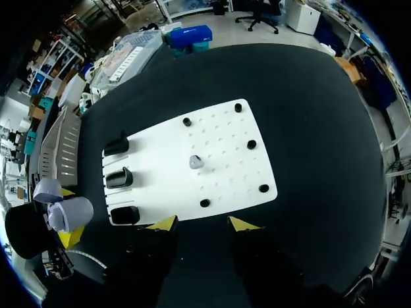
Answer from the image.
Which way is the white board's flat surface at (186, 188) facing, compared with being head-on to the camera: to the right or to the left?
to the left

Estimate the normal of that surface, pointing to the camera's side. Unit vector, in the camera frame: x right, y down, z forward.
x=-0.18, y=-0.23, z=-0.96

